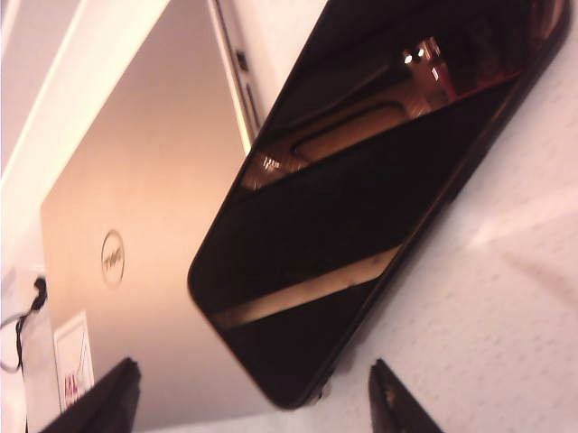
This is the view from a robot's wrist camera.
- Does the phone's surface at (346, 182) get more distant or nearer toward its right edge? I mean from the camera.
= Nearer
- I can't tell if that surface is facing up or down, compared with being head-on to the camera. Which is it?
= Up
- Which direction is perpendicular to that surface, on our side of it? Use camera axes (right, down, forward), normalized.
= [-0.57, -0.10, -0.81]
